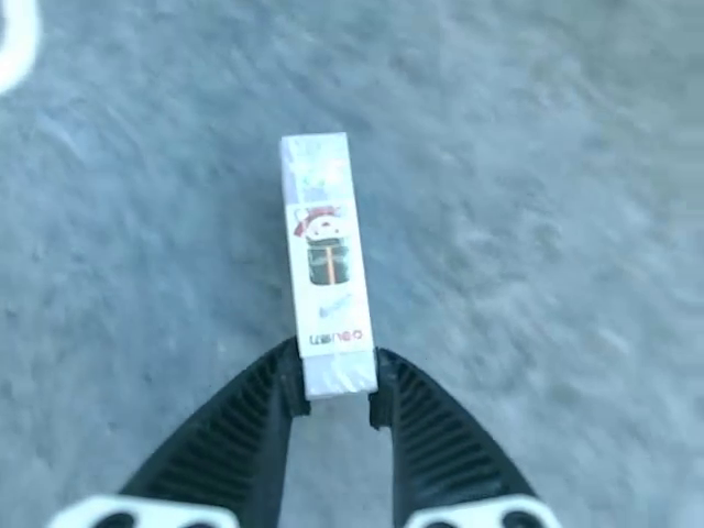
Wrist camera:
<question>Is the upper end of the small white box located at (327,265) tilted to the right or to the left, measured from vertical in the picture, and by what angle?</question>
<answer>To the left by 7 degrees</answer>
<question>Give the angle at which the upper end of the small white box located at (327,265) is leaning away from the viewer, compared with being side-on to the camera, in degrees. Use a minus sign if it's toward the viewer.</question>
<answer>1</answer>
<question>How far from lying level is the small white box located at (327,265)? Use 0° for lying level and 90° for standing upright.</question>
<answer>0 degrees</answer>
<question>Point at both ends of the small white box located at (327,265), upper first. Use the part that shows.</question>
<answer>(310,134) and (343,395)</answer>
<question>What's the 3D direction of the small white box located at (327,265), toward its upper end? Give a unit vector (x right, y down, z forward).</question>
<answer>(-0.13, -0.99, 0.01)</answer>
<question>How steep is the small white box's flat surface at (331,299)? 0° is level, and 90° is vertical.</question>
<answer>4 degrees</answer>
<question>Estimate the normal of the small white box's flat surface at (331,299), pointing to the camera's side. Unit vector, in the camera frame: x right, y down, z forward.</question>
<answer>(0.02, 0.00, -1.00)</answer>
